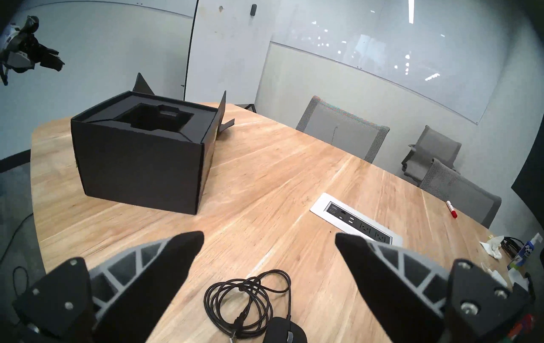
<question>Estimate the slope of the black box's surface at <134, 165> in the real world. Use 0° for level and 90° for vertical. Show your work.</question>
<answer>Normal (right, down, forward): [0.10, 0.53, -0.84]
Up: [0.28, -0.83, -0.48]
Result: 89°.</answer>
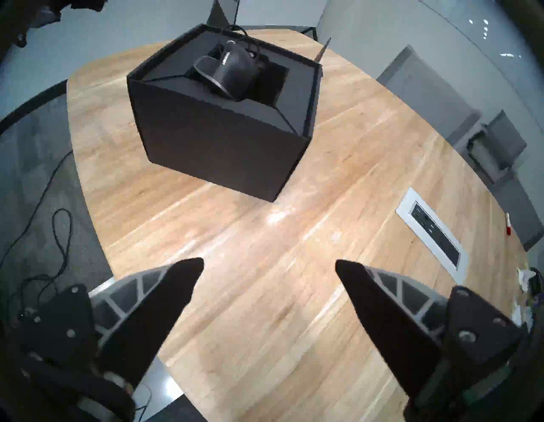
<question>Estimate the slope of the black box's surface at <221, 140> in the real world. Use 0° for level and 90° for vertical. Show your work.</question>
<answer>Normal (right, down, forward): [-0.20, 0.84, -0.50]
Up: [0.28, -0.44, -0.85]
Result: 90°.</answer>
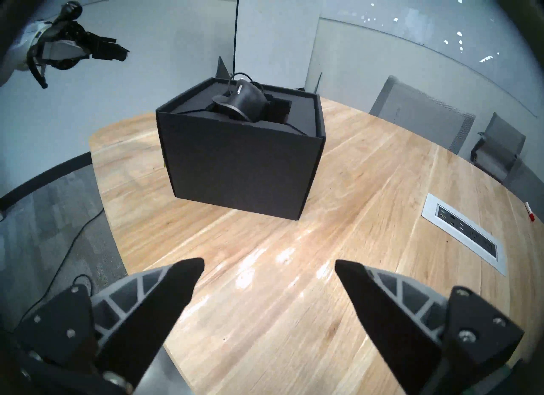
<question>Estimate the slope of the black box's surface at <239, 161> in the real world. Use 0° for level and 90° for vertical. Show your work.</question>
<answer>Normal (right, down, forward): [-0.12, 0.66, -0.75]
Up: [0.14, -0.74, -0.66]
Result: 89°.</answer>
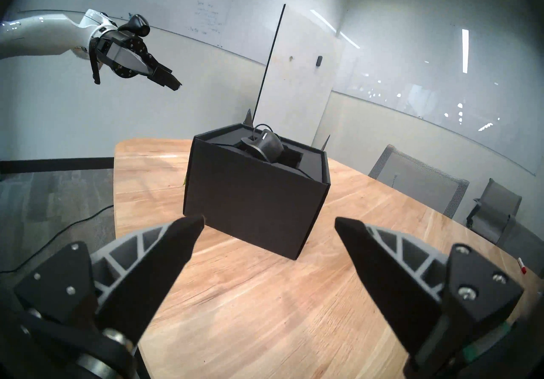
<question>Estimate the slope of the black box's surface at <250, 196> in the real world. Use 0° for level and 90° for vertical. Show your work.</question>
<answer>Normal (right, down, forward): [-0.21, 0.45, -0.87]
Up: [0.29, -0.85, -0.44]
Result: 86°.</answer>
